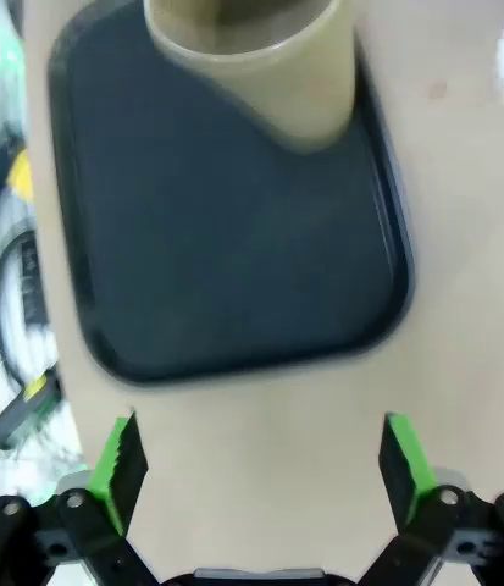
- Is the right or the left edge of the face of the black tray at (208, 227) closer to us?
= Right
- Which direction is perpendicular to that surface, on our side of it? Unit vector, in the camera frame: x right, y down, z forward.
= x=-0.30, y=0.07, z=-0.95
